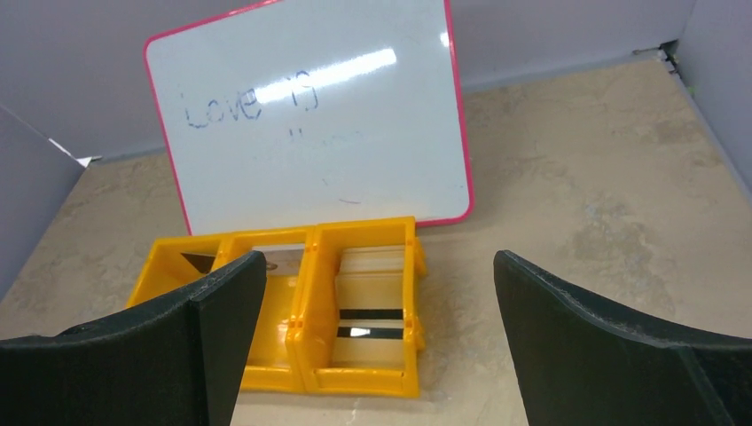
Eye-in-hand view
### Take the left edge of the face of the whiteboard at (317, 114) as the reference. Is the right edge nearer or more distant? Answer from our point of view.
nearer

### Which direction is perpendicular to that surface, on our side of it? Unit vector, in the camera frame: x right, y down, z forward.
x=-0.28, y=0.21, z=-0.94

